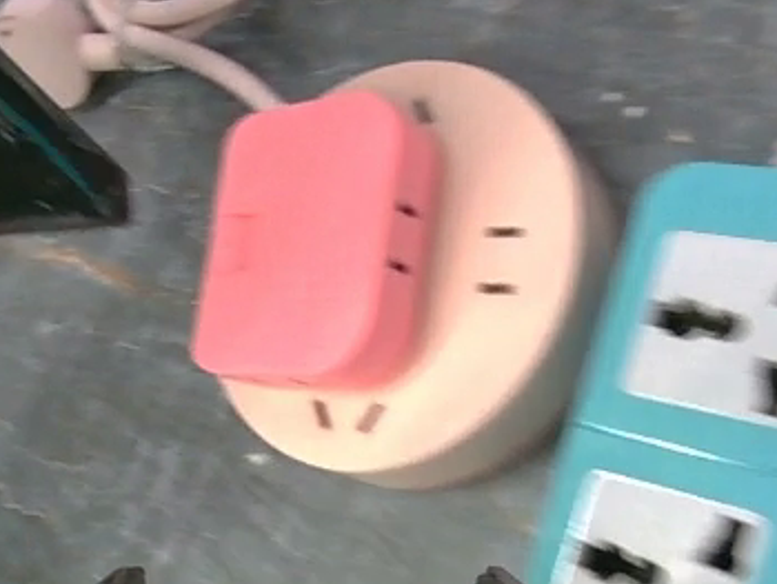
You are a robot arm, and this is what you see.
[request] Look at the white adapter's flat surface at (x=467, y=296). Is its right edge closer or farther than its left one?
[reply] Closer
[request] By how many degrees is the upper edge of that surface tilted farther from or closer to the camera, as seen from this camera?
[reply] Farther by 19°
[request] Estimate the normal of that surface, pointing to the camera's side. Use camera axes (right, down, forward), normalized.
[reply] (-0.49, -0.29, -0.82)
